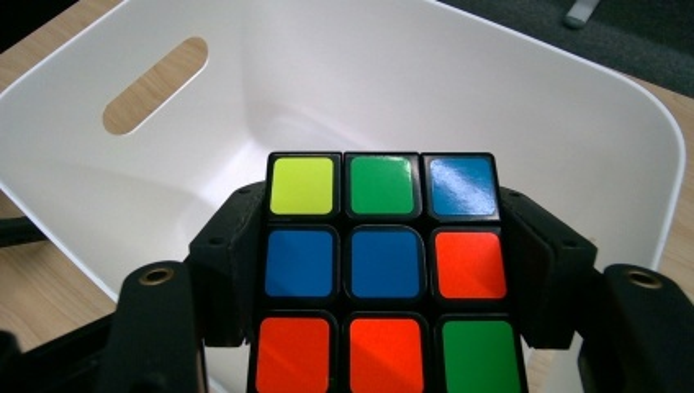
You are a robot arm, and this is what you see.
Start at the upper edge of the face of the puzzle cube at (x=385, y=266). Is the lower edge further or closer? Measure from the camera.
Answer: Closer.
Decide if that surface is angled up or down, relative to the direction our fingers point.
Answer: Up.
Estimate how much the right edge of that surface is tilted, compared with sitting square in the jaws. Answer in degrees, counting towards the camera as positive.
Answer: 1
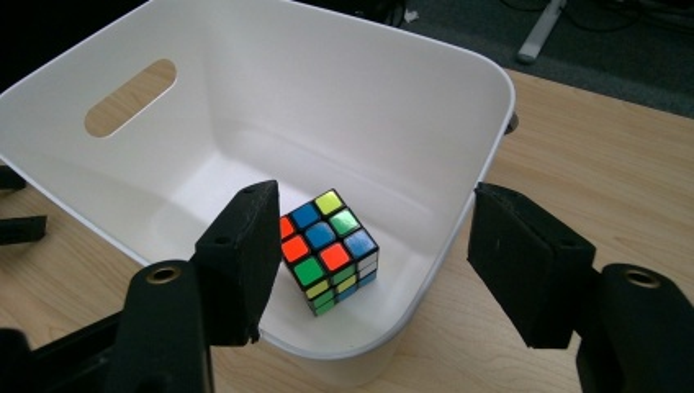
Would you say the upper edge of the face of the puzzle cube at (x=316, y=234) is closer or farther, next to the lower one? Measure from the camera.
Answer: Farther.
